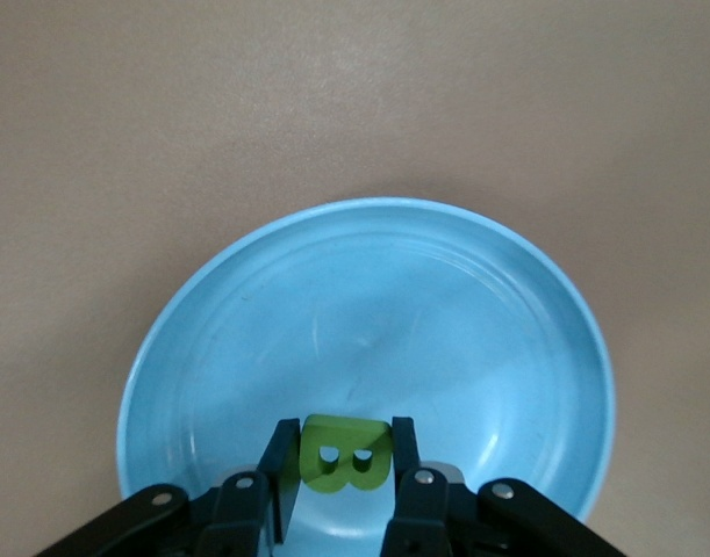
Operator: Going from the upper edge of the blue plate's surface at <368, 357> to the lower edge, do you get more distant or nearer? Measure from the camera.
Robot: more distant
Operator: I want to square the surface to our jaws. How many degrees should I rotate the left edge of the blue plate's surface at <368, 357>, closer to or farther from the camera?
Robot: turn it farther from the camera by 6 degrees
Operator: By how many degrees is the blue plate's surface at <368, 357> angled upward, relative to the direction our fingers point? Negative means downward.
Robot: -4
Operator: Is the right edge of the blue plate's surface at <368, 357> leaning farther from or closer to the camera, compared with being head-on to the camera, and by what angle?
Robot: farther from the camera by 7 degrees
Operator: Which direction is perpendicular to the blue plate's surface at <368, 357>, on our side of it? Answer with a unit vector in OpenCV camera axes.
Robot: x=0.08, y=0.18, z=-0.98
